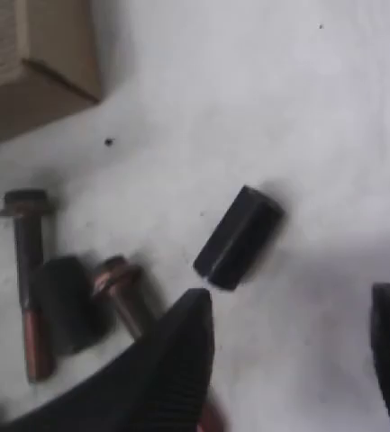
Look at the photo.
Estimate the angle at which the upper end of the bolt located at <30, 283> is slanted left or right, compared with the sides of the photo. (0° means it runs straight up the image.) 5° left
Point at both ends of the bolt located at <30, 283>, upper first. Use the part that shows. <22, 189> and <38, 381>
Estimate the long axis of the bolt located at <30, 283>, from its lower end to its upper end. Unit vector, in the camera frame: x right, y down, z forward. x=-0.12, y=-0.99, z=0.11
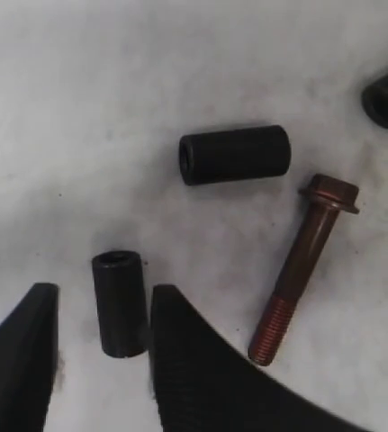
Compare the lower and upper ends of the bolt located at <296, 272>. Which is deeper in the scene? Lower
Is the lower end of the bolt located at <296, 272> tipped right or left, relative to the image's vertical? Left
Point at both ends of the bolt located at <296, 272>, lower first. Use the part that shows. <257, 364> and <336, 179>
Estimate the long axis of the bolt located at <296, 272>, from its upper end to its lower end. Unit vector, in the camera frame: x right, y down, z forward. x=-0.35, y=0.93, z=0.14
